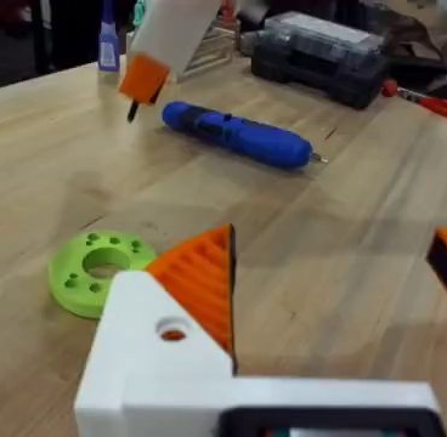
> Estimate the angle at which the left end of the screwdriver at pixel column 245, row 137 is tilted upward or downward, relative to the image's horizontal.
18° up
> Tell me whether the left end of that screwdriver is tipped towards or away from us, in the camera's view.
away
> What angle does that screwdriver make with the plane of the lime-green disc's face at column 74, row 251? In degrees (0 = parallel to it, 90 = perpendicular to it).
2°
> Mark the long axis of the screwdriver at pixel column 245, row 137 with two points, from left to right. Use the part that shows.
column 163, row 110 and column 326, row 164
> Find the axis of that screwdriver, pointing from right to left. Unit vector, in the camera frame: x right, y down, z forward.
[-0.89, -0.35, 0.29]
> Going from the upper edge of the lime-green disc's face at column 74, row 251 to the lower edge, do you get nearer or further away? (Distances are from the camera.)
nearer
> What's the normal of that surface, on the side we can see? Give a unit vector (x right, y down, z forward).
[0.15, -0.79, -0.59]
